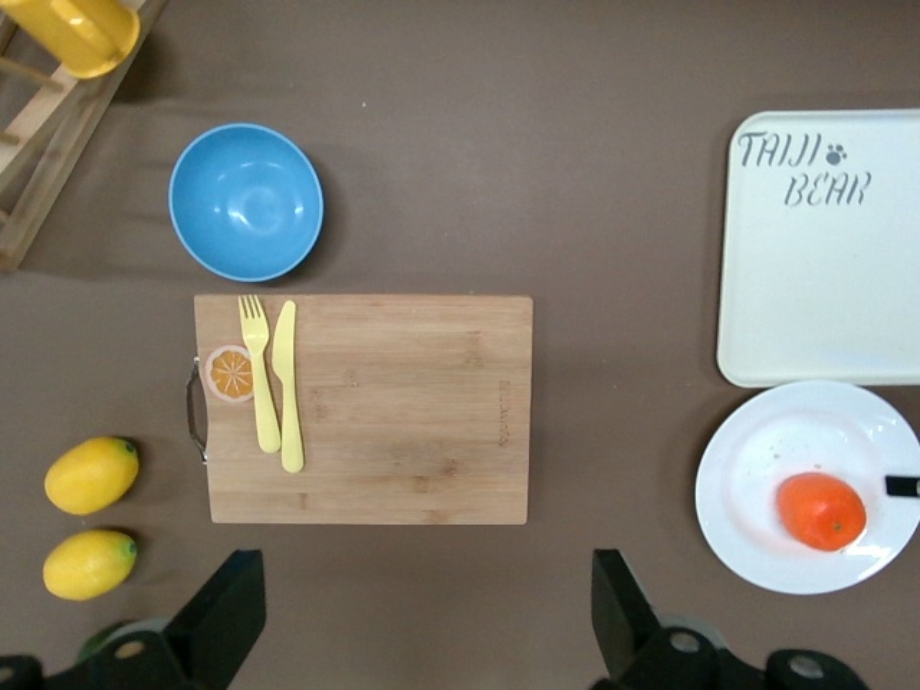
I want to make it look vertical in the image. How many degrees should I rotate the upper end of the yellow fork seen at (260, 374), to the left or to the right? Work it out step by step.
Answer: Ends: upper (249, 295); lower (270, 452)
Result: turn it to the right by 8°
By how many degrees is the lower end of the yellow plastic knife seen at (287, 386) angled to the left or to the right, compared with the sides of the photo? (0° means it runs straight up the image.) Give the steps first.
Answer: Ends: lower (294, 472); upper (281, 301)
Result: to the right by 5°
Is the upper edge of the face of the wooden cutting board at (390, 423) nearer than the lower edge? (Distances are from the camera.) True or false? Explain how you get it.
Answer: Normal (right, down, forward): [0.00, 0.16, -0.99]
Result: true
